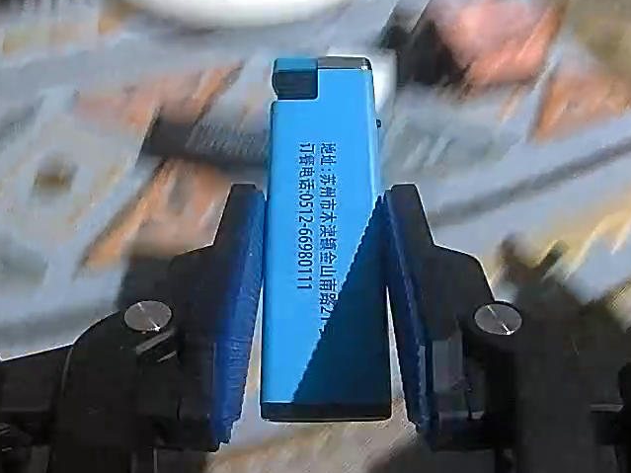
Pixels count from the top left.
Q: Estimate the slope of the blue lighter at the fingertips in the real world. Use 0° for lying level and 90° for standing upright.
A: 10°.
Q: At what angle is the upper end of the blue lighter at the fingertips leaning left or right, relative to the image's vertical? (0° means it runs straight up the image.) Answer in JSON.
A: {"direction": "left", "degrees": 2}
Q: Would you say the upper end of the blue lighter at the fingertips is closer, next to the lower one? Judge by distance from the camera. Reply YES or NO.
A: NO
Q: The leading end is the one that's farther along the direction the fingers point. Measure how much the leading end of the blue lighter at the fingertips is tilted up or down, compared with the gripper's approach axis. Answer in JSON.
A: {"direction": "up", "degrees": 36}
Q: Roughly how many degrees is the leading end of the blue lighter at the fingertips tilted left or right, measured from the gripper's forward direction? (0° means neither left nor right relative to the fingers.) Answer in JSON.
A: {"direction": "left", "degrees": 2}
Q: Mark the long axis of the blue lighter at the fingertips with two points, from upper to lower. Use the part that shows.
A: column 315, row 56 and column 329, row 421
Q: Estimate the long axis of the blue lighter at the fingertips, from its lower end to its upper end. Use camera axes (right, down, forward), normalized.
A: [-0.03, -0.93, 0.36]
